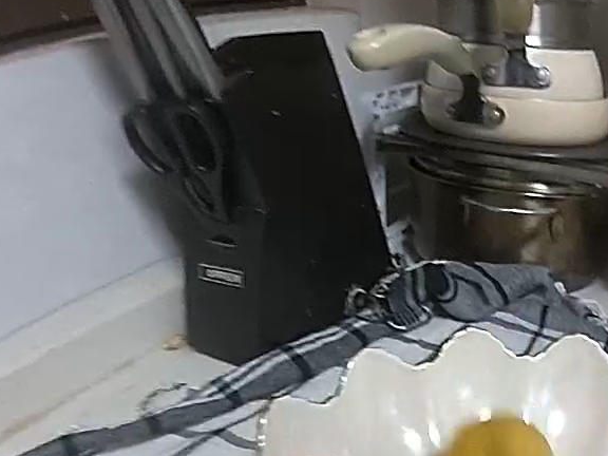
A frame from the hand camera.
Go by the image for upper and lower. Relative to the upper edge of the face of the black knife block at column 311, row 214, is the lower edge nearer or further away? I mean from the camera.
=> further away
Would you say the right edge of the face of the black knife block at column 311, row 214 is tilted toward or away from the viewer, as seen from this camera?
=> away
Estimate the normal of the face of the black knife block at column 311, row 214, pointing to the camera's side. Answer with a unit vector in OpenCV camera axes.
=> [0.73, 0.16, -0.66]
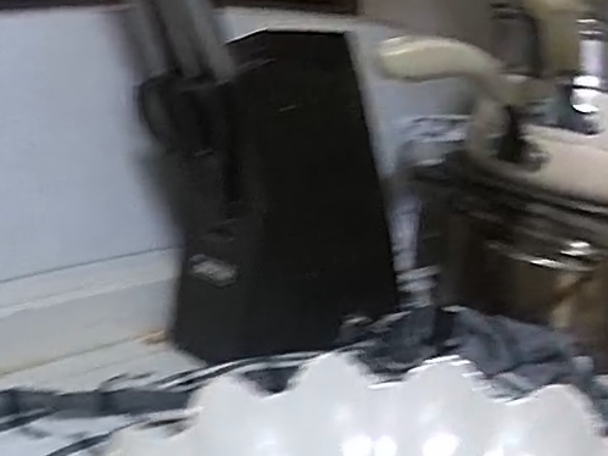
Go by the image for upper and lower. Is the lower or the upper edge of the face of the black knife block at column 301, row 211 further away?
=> lower
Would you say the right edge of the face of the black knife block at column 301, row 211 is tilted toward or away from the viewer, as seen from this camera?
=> away
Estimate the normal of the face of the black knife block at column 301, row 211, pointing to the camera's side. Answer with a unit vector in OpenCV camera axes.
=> [0.63, 0.23, -0.74]
